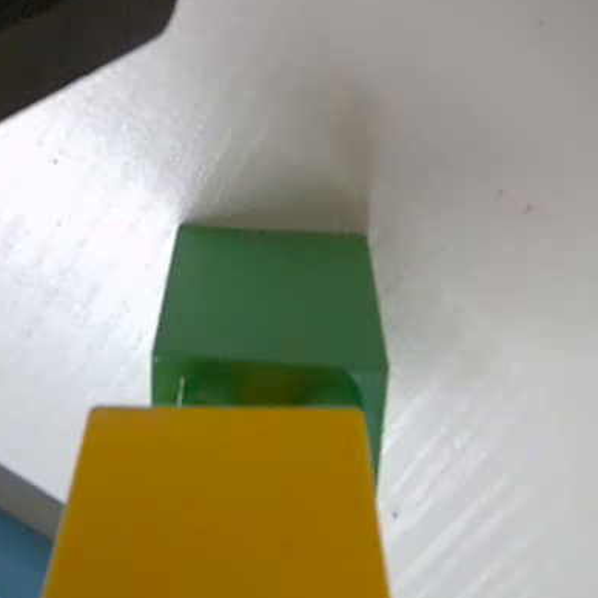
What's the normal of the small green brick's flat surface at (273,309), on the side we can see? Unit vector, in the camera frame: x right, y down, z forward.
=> [0.10, -0.86, -0.50]
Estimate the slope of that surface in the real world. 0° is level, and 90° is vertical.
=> 87 deg
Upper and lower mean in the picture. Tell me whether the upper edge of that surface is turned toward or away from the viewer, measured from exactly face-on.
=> away
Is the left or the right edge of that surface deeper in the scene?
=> right
